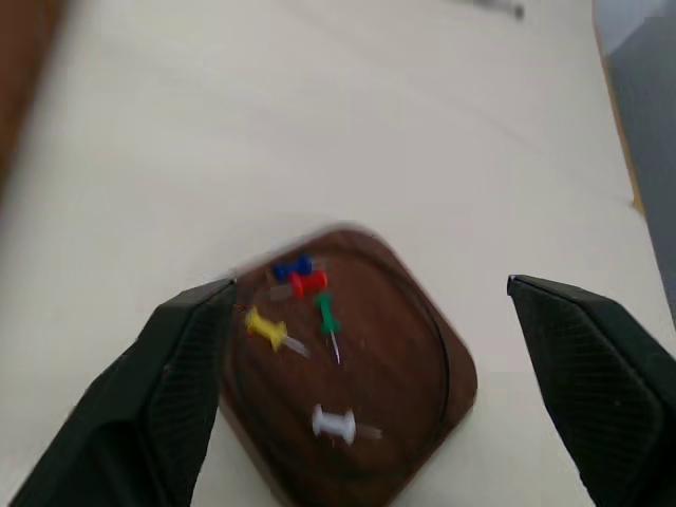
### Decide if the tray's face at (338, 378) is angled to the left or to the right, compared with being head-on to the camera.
Right.

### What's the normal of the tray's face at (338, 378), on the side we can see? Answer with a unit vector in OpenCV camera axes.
[0.37, -0.43, -0.82]

